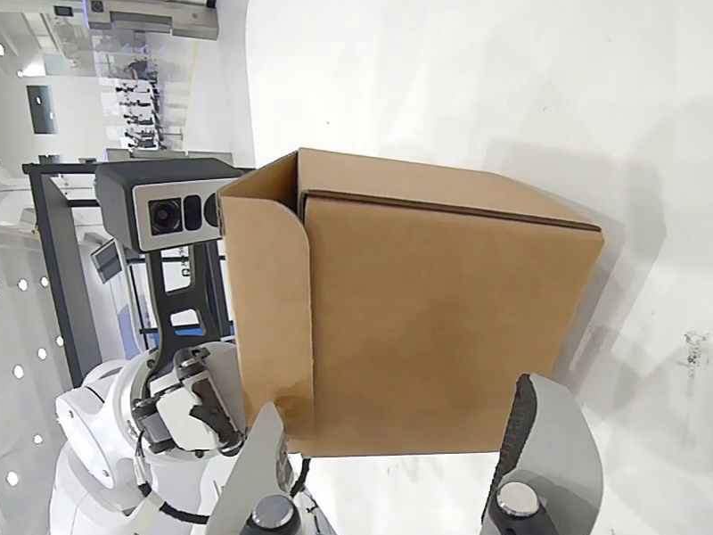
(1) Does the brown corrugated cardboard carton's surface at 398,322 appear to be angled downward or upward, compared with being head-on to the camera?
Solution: Down.
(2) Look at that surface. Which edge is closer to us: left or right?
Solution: Left.
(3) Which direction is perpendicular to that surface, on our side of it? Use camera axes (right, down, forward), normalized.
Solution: (0.11, 0.32, -0.94)
